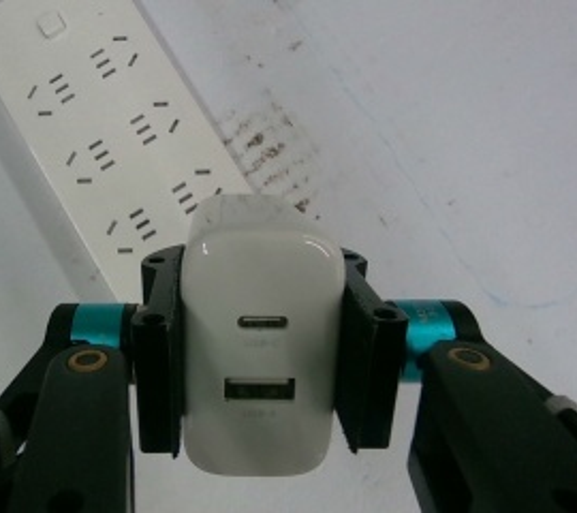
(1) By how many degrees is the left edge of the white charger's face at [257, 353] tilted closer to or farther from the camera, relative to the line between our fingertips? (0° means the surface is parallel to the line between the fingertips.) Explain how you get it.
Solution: Normal (right, down, forward): (0.18, 0.25, -0.95)
Line between the fingertips: (0.98, 0.01, 0.19)
Result: 0 degrees.
